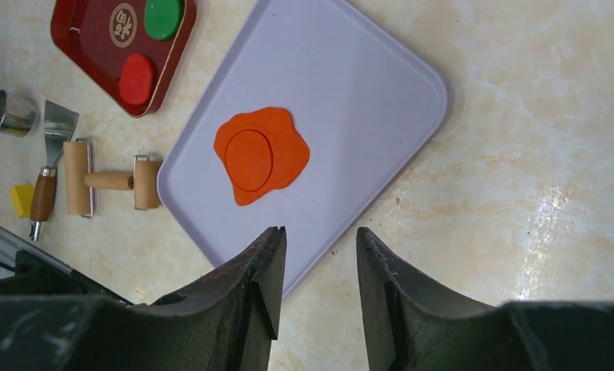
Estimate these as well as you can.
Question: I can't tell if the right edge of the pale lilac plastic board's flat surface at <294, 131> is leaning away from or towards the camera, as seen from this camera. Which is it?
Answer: Towards.

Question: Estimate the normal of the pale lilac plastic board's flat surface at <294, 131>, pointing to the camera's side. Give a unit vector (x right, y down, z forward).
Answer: [-0.48, 0.07, -0.88]

